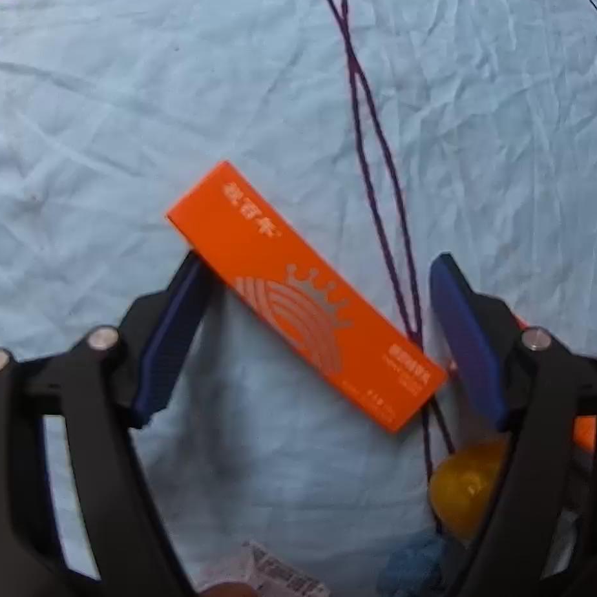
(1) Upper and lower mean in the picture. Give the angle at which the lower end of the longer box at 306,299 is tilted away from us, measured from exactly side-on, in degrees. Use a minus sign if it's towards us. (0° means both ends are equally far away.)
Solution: 3
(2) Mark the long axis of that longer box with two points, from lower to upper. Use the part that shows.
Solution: 419,409 and 199,181
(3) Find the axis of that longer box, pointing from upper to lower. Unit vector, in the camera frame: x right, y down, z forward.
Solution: x=0.68, y=0.73, z=0.03
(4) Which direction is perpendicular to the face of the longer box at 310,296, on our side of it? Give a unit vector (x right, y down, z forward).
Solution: x=0.05, y=0.00, z=-1.00
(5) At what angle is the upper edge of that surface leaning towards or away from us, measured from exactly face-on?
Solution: 0°.
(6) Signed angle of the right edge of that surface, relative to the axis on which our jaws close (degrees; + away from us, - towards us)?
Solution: 5
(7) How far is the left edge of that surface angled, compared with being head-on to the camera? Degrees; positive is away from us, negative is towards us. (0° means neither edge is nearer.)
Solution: -5
